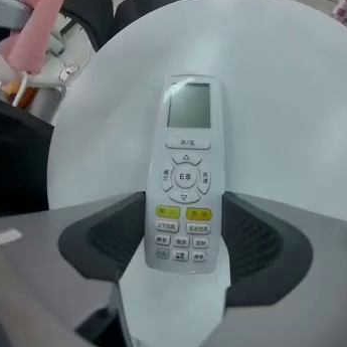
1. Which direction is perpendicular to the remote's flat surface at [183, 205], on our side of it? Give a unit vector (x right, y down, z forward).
[-0.15, -0.10, -0.98]
